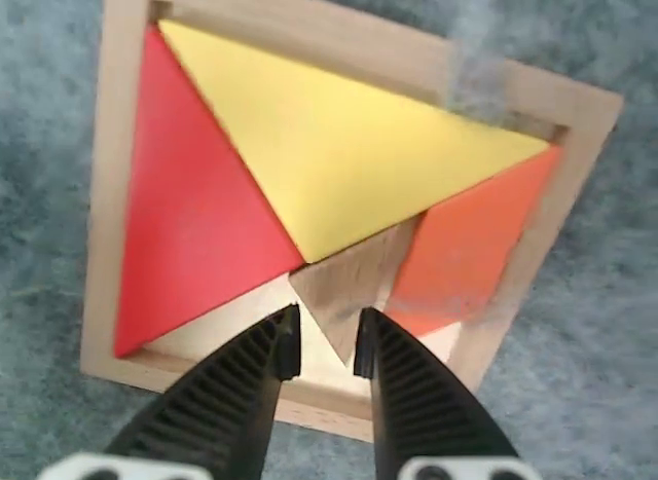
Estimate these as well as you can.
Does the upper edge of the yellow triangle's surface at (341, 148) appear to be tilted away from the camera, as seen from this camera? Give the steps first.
Normal (right, down, forward): (-0.05, 0.36, -0.93)
Result: No.

